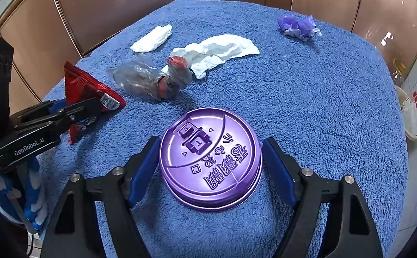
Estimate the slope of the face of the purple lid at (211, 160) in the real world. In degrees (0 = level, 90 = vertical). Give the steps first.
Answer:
Normal (right, down, forward): x=-0.12, y=-0.47, z=-0.88
Up: x=-0.12, y=-0.47, z=-0.87
Result: 0°
